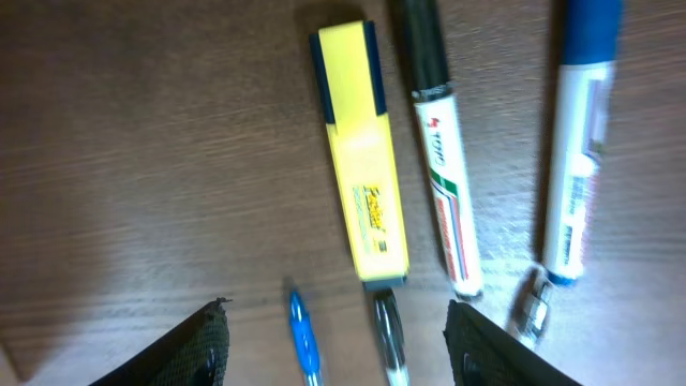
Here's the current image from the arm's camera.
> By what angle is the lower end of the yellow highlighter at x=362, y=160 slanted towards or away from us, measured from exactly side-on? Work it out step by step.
Ends: lower x=385, y=288; upper x=337, y=25
Axis, upper to lower (right, down, forward): [0.19, 0.89, 0.42]
Result: 23 degrees away.
